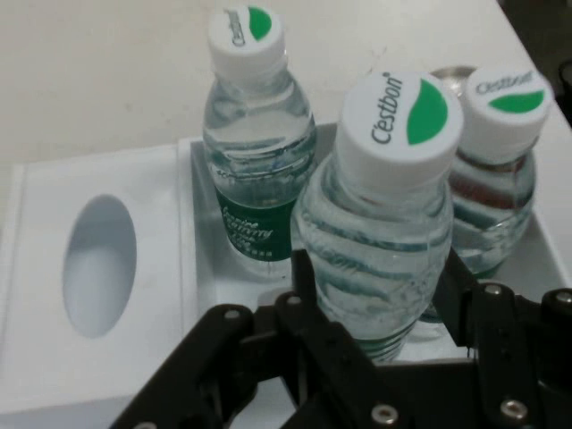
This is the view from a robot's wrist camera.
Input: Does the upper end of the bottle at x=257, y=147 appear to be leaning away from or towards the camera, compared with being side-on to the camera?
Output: Towards.
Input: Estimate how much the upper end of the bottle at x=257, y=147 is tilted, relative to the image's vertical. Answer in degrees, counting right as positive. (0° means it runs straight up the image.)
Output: -2
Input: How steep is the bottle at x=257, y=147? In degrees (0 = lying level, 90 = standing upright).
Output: 81°.
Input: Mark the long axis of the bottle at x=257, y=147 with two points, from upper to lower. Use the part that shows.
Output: x=251, y=6 and x=262, y=278
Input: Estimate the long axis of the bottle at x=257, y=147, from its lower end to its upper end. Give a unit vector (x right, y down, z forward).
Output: [0.01, -0.66, -0.75]
